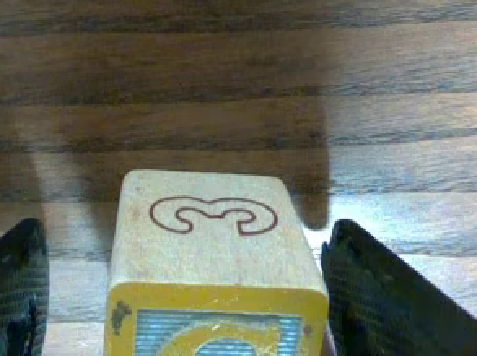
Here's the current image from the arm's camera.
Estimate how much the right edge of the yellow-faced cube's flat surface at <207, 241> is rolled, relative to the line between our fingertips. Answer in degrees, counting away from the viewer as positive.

2

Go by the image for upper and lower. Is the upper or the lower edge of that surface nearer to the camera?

lower

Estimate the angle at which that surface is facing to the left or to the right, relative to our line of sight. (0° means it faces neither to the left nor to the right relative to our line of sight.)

right by 6°

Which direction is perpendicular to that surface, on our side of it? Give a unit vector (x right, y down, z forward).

x=0.08, y=-0.86, z=-0.50

